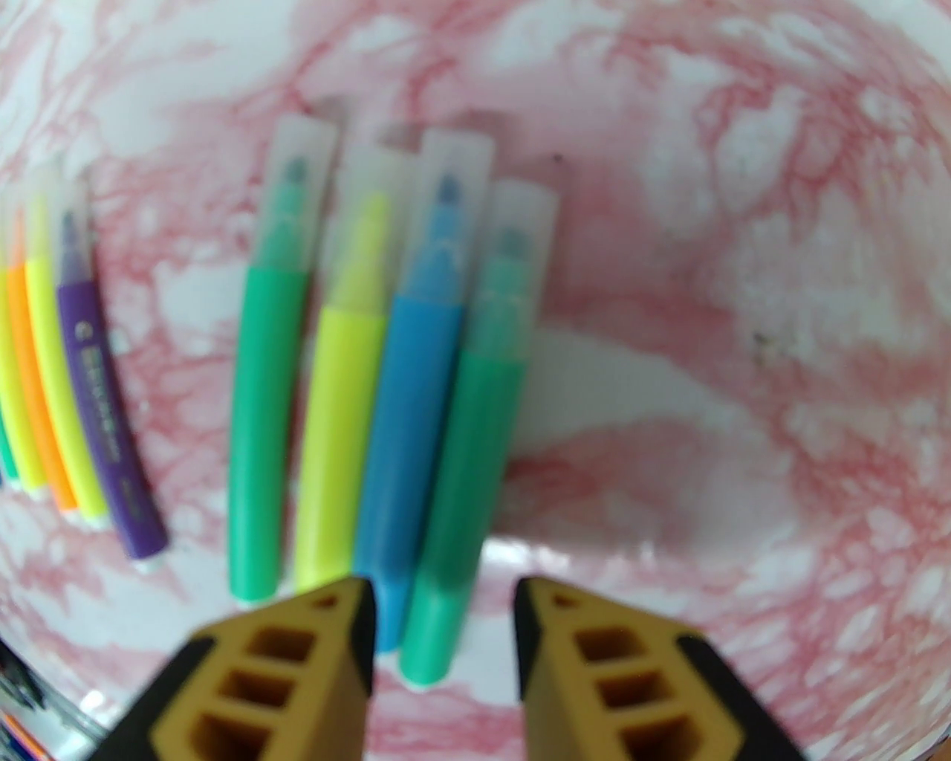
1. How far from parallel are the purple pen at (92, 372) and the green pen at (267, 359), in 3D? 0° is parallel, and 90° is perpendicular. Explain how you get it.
Ends: upper (71, 180); lower (151, 557)
Axis, lower to upper (right, down, forward): (-0.24, -0.96, -0.12)
Other ends: upper (313, 117); lower (254, 603)
Other axis, lower to upper: (0.18, -0.97, -0.14)
Result: 24 degrees
